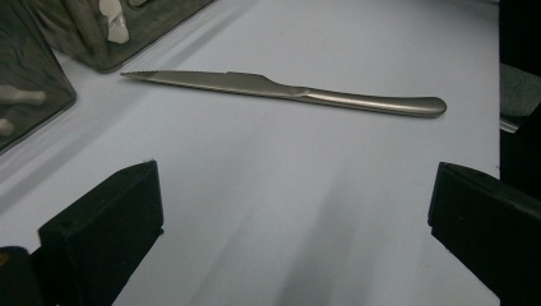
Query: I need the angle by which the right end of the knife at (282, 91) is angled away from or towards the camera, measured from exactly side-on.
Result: 5 degrees away from the camera
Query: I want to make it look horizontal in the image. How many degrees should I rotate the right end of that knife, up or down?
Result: turn it 8 degrees up
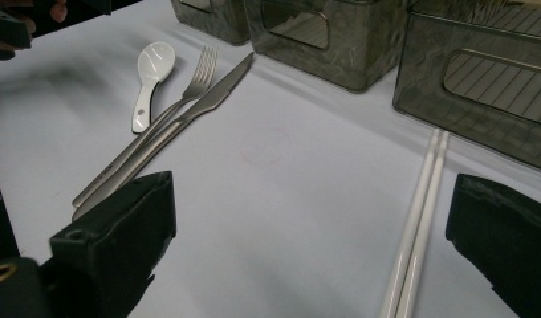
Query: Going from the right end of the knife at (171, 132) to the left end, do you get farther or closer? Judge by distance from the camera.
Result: closer
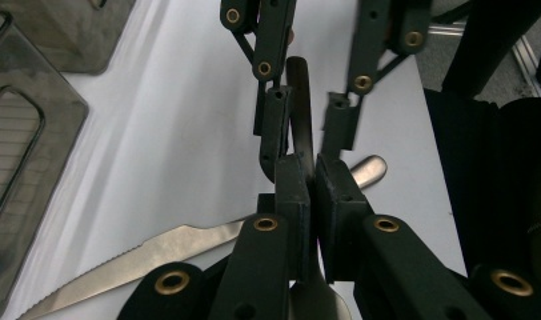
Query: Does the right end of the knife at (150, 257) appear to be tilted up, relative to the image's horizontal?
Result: yep
